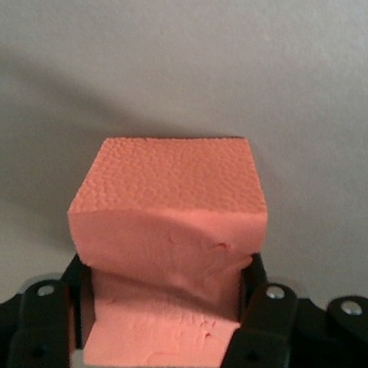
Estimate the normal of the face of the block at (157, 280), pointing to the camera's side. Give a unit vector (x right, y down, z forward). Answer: [-0.02, 0.47, -0.89]
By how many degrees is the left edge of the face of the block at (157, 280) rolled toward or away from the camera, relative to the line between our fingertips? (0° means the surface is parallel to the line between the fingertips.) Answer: 0°.
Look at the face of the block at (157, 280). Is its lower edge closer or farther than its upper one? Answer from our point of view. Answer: Farther.
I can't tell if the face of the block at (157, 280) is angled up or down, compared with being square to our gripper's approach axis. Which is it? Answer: Down.
